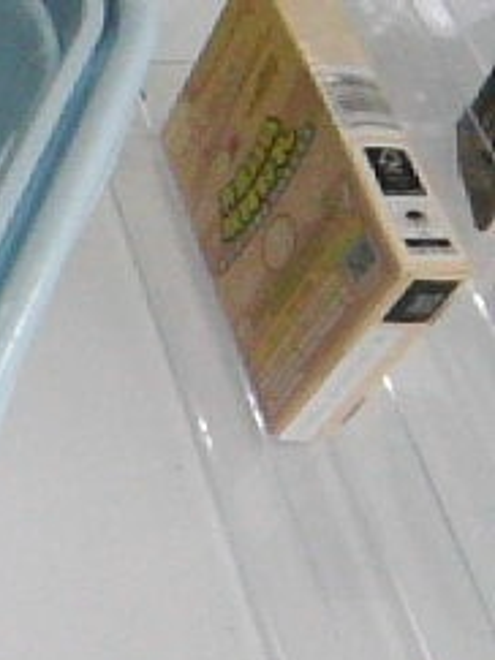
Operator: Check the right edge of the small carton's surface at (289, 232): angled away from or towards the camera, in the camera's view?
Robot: towards
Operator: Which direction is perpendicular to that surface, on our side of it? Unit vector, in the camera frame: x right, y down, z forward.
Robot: [-0.86, -0.04, -0.51]
